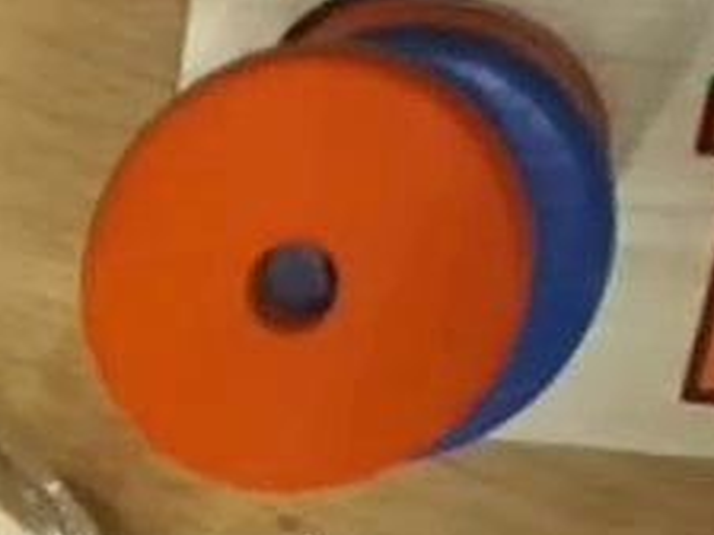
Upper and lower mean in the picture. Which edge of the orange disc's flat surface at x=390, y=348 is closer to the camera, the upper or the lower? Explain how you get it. Normal (right, down, forward): (-0.07, 0.26, -0.96)
Result: upper
